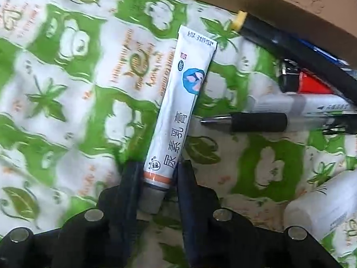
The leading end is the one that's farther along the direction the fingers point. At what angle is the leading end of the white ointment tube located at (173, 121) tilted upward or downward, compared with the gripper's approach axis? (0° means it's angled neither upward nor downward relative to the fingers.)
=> Upward by 55 deg
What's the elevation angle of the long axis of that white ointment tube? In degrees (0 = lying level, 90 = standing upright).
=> 4 deg
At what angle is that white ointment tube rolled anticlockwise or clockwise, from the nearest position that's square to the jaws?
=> Clockwise by 20 deg
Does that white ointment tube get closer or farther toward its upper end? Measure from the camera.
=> Farther
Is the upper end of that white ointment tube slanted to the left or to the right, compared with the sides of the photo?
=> To the right
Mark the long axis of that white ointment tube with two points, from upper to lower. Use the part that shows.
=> (199, 30) and (145, 212)
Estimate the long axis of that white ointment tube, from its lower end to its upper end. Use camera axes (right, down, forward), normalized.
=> (0.27, -0.93, 0.24)
